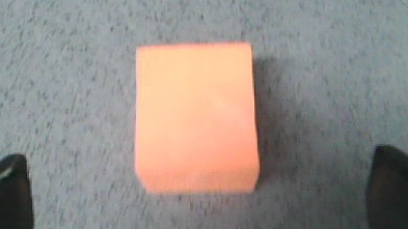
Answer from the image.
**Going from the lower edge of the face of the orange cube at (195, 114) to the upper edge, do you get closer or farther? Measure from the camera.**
farther

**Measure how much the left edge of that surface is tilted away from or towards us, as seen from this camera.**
away by 1°

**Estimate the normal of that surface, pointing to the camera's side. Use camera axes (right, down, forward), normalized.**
[0.00, -0.32, -0.95]

